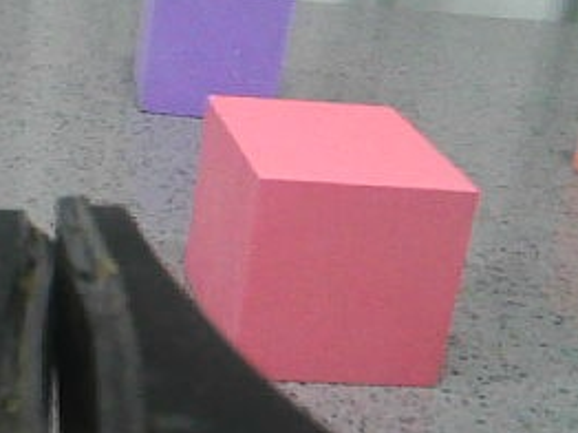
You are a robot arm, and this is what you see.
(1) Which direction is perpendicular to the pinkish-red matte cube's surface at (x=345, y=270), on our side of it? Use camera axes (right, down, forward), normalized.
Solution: [0.24, 0.46, -0.85]
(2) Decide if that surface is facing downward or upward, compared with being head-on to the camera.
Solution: downward
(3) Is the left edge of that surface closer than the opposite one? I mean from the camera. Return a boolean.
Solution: true
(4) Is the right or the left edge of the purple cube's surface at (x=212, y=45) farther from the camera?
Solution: the right edge
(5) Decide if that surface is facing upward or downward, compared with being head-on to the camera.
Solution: downward
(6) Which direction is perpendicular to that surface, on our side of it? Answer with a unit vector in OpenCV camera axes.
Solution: [0.20, 0.45, -0.87]
